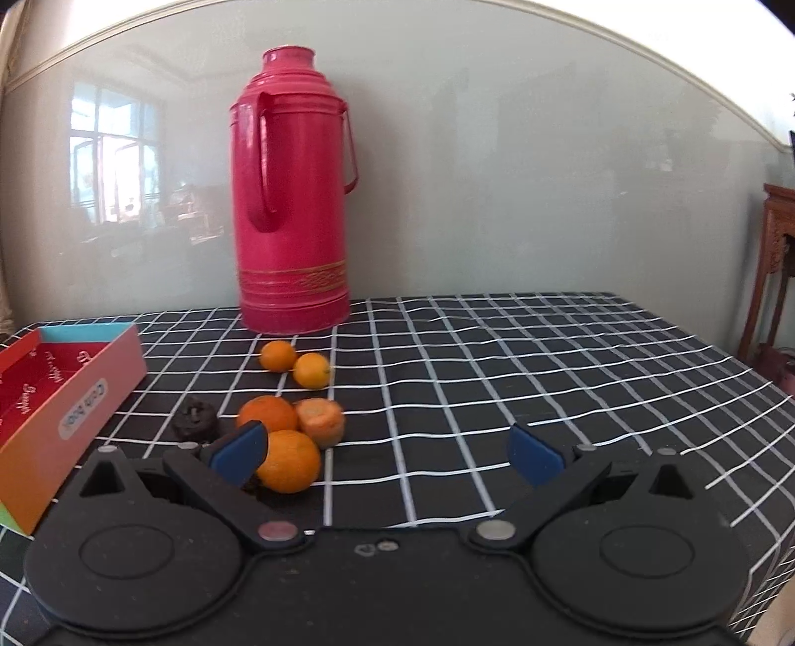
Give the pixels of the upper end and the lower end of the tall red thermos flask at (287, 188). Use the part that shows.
(292, 45) and (294, 333)

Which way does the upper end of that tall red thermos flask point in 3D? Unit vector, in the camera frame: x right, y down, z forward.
[0.03, -0.93, -0.37]

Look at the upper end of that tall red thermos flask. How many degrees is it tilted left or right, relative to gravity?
1° right

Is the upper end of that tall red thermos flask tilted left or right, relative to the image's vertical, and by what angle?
1° left

